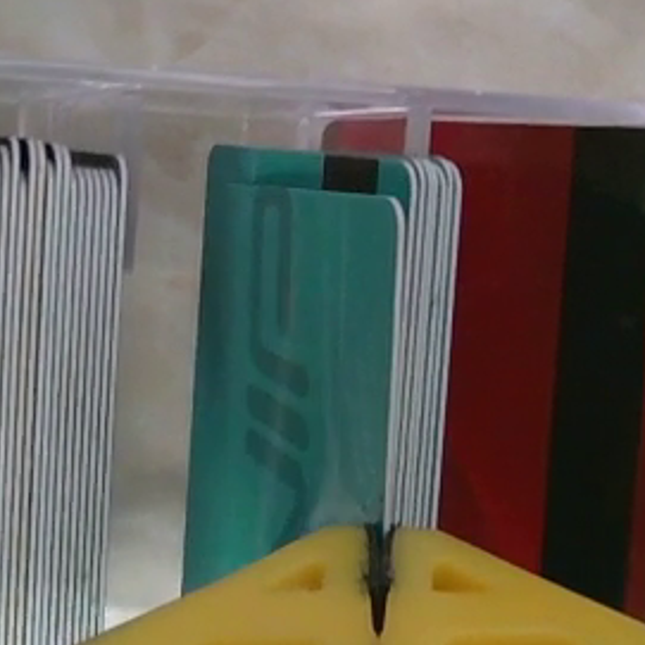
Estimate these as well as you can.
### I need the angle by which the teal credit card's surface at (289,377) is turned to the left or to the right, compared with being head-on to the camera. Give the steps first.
Normal (right, down, forward): (-0.76, 0.04, -0.65)
Result: Left by 52°

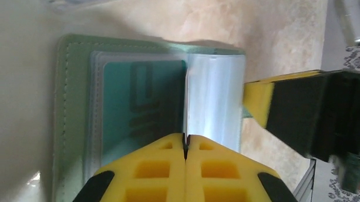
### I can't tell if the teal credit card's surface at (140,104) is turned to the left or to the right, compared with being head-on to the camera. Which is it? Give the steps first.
Normal (right, down, forward): (0.75, 0.17, -0.64)
Result: Right

